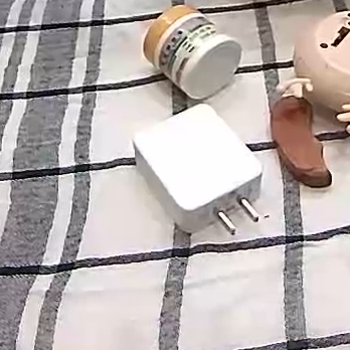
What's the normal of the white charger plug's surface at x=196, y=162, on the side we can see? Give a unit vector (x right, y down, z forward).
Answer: (-0.04, -0.55, -0.83)
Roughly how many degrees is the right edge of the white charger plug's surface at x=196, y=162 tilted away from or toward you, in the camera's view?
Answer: 1 degree toward.
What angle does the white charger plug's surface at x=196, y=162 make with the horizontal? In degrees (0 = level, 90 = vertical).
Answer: 0 degrees.
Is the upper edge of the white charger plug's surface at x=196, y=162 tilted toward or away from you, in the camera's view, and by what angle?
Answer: 35 degrees away.
